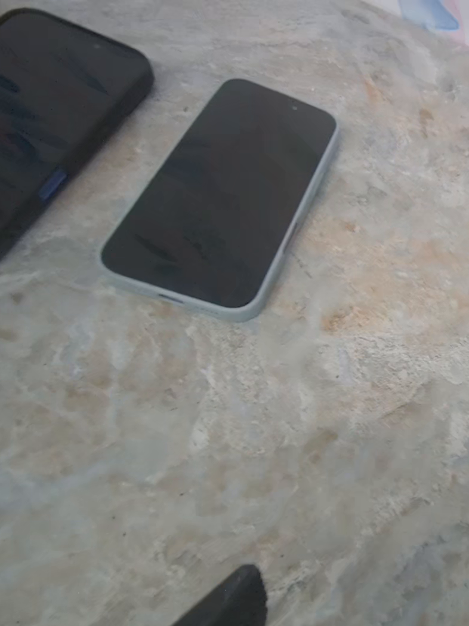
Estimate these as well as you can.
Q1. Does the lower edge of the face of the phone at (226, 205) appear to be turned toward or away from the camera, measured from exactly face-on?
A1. Toward

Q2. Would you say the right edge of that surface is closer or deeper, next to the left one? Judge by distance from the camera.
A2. Closer

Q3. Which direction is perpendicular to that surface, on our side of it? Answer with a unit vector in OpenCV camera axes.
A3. [-0.16, -0.49, -0.86]

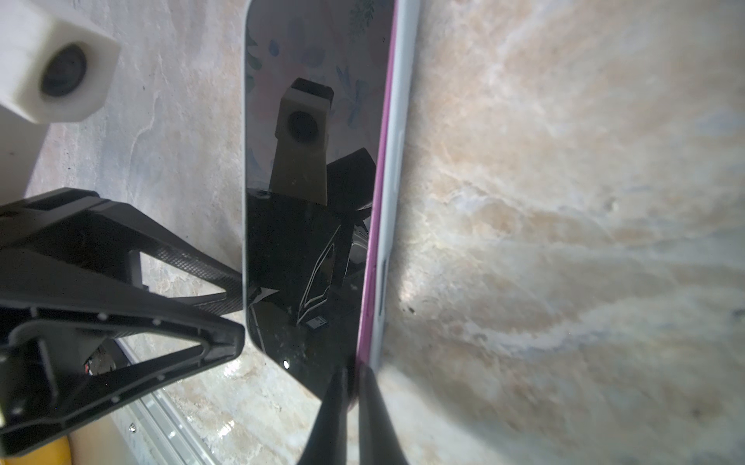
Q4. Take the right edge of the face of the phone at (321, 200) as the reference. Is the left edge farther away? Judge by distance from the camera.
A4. Yep

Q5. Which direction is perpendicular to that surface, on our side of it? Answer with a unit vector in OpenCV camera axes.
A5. [-0.38, 0.13, -0.92]

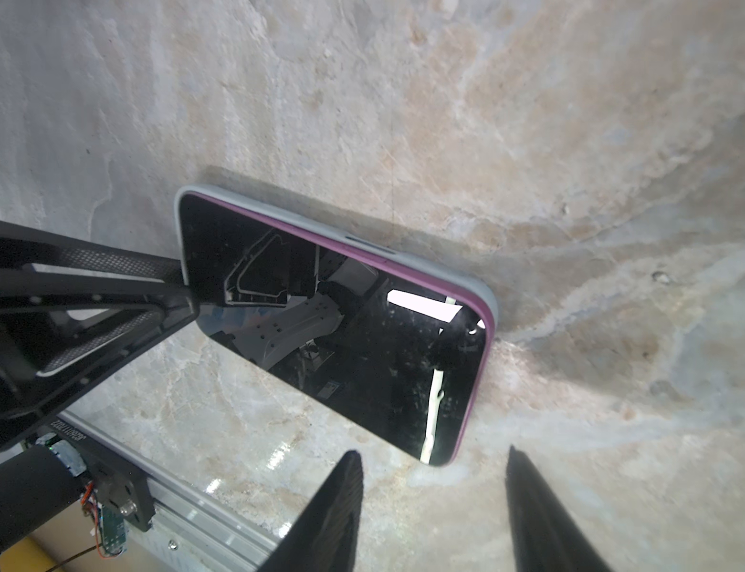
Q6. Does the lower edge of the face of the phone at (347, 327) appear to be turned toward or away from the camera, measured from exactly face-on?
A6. Away

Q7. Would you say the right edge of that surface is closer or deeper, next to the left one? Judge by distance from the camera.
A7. Closer

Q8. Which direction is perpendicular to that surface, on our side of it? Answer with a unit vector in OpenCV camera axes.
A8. [-0.55, 0.30, -0.78]

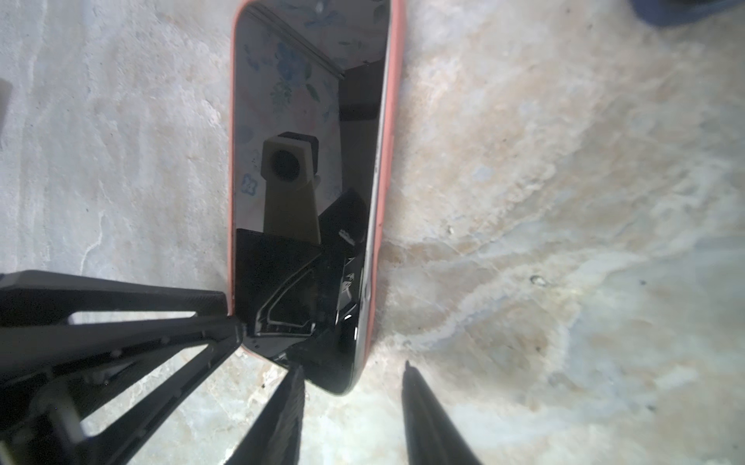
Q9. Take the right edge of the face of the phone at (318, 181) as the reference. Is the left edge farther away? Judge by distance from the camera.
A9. Yep

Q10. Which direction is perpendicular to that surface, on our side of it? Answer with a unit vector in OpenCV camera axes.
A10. [-0.20, 0.11, -0.97]

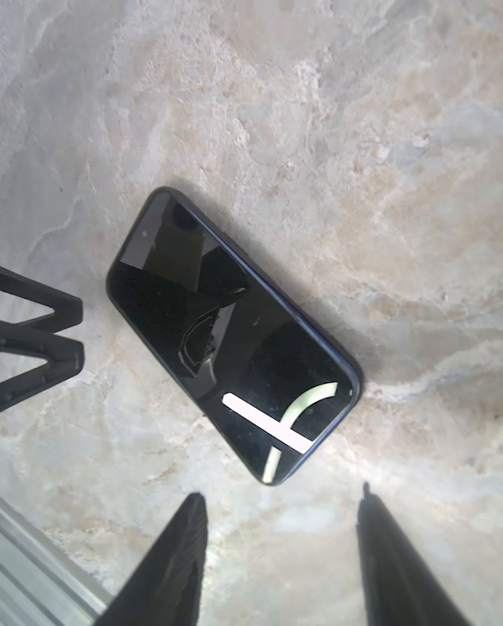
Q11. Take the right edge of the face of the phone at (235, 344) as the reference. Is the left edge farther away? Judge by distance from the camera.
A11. Yep

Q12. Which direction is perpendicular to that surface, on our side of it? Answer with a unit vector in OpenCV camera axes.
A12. [-0.45, 0.07, -0.89]

